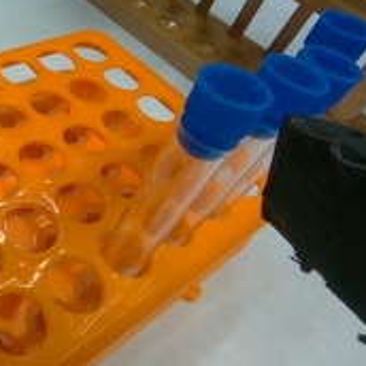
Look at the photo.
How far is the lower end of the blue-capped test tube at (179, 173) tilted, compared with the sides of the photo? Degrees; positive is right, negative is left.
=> -35
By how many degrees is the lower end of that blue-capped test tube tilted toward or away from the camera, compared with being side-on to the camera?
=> 48° away from the camera
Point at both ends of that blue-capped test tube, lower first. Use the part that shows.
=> (113, 269) and (248, 72)
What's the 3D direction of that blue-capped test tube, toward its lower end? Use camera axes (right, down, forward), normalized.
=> x=-0.40, y=0.58, z=0.71
